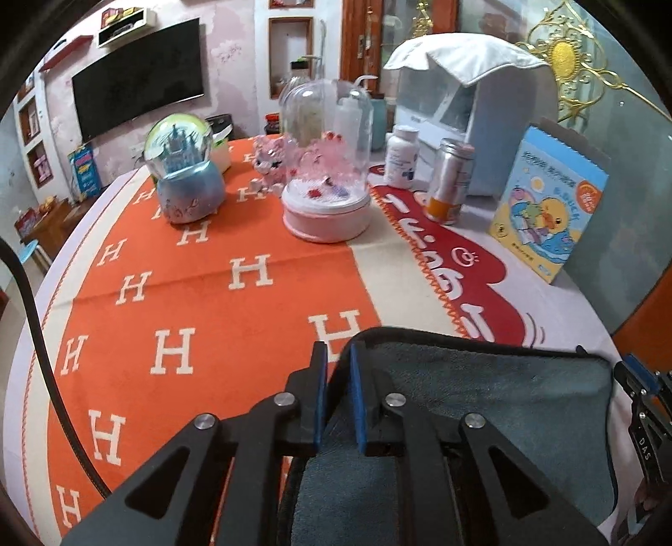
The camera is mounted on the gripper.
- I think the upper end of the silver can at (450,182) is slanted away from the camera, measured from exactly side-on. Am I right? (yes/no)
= No
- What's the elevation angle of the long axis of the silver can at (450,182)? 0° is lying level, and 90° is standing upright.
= 85°
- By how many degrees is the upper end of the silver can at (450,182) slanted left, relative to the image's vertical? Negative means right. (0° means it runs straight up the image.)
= -15
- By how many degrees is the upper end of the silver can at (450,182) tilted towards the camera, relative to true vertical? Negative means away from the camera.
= -5
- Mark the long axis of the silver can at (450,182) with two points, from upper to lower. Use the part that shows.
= (461,141) and (438,222)
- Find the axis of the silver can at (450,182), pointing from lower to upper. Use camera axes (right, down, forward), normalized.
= [0.06, -0.75, -0.66]
